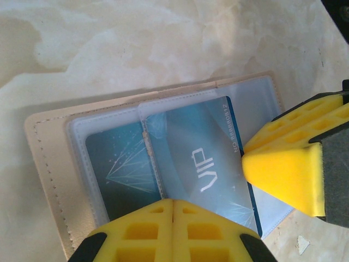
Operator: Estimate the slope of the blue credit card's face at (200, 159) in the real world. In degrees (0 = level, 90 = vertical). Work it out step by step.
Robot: Normal (right, down, forward): (0.51, -0.13, -0.85)
Up: (0.52, -0.16, -0.84)
Result: 1°
